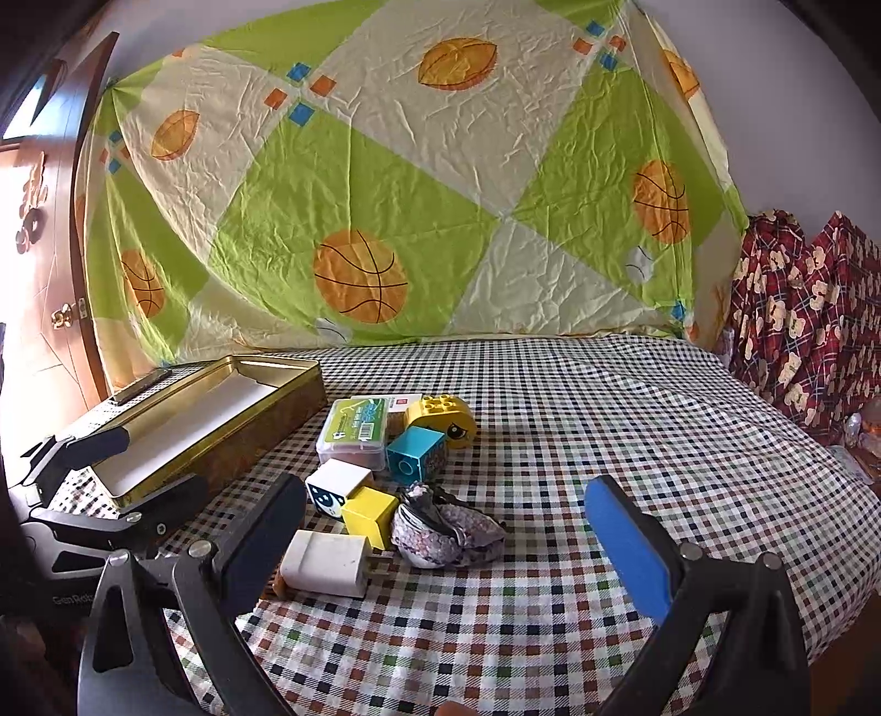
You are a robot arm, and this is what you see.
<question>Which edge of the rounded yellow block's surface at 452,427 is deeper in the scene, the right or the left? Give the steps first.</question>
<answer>Normal (right, down, forward): x=0.14, y=0.29, z=-0.95
Result: right</answer>
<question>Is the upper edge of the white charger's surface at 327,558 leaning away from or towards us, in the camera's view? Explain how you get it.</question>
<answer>Normal (right, down, forward): x=-0.04, y=-0.93, z=-0.36
Result: away</answer>
